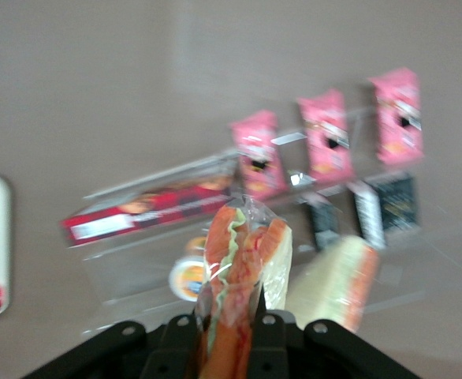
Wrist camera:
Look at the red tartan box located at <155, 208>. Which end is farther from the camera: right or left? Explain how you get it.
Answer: Ends: right <234, 187>; left <63, 232>
Axis, left to right (right, down, forward): [0.96, -0.25, -0.13]
Result: The left end.
